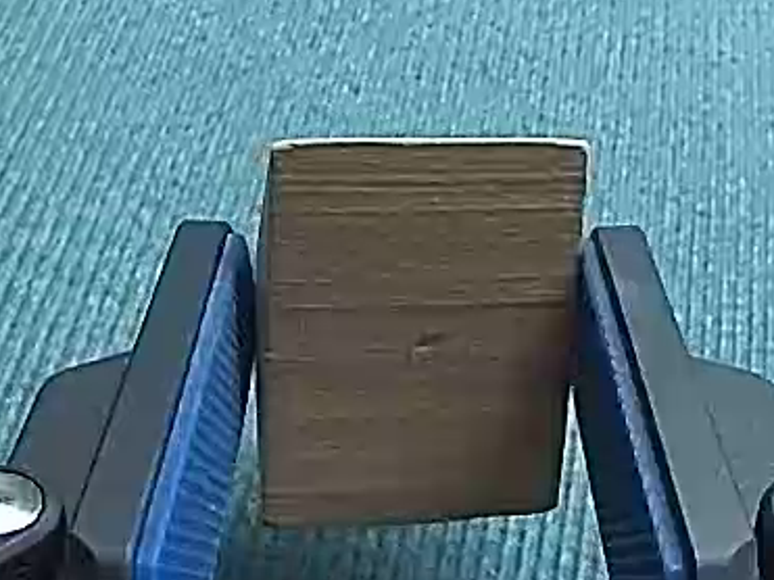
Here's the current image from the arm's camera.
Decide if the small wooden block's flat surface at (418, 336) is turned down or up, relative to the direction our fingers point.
Up
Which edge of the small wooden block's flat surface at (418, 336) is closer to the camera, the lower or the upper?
Upper
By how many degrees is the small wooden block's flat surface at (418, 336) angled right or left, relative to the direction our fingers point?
Right by 5°
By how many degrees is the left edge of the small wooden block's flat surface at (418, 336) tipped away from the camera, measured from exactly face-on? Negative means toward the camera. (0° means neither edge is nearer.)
-7
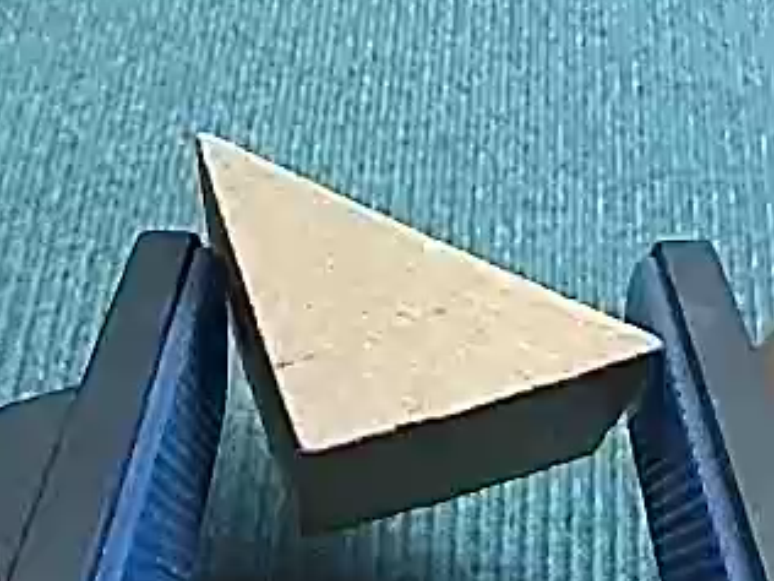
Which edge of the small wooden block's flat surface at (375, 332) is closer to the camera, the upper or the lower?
Lower
